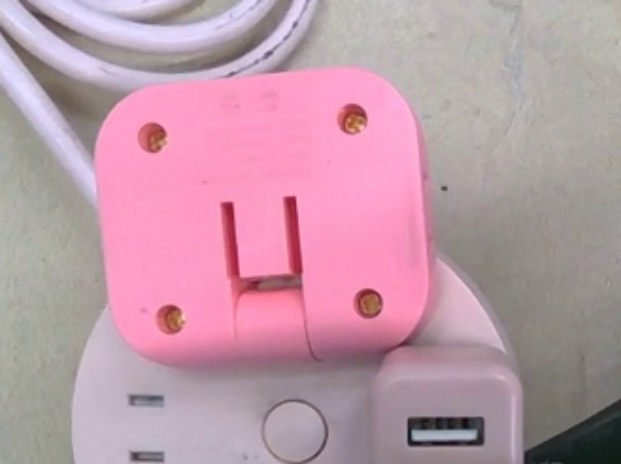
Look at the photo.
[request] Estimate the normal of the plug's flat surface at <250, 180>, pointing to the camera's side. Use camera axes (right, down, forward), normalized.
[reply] (-0.28, -0.13, -0.95)
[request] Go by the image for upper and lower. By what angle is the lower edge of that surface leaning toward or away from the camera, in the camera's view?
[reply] toward by 11°
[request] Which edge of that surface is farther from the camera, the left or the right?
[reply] left
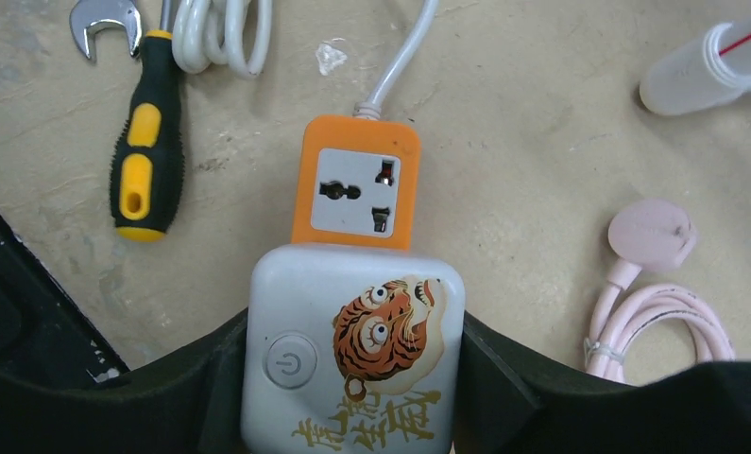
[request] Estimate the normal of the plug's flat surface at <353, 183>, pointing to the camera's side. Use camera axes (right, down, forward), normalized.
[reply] (0.10, -0.09, -0.99)
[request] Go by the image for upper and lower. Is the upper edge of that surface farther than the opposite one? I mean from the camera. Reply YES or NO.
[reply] YES
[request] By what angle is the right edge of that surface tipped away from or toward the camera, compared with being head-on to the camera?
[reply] away by 3°
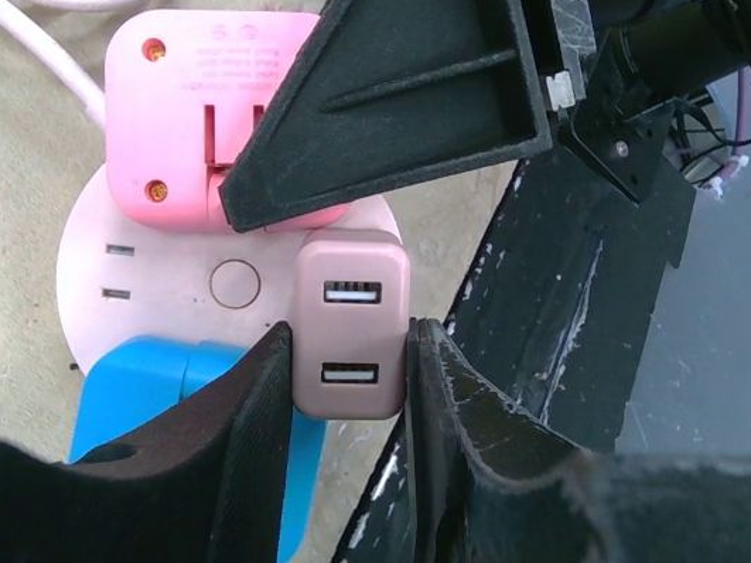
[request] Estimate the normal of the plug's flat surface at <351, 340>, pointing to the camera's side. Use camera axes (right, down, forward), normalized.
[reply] (0.01, 0.15, -0.99)
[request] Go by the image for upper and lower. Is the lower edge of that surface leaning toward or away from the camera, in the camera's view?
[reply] away
